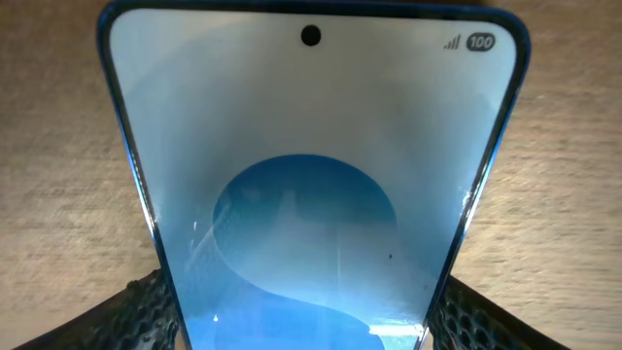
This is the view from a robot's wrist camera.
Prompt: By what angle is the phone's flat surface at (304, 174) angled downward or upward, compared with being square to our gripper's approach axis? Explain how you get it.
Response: Normal (right, down, forward): (-0.03, 0.48, -0.88)
Fingers: (0.00, -0.44, 0.90)
Result: 3° down

